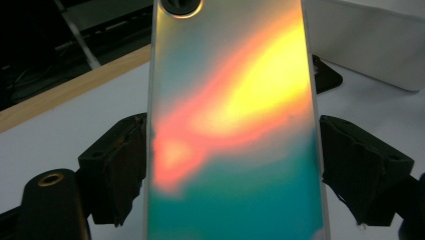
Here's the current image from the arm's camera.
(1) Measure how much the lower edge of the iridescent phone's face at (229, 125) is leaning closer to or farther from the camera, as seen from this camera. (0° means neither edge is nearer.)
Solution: Closer by 4 deg.
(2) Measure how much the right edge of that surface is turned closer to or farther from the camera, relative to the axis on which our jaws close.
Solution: 0 deg.
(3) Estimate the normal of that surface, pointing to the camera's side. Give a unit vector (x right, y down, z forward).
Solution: (0.01, -0.10, -1.00)
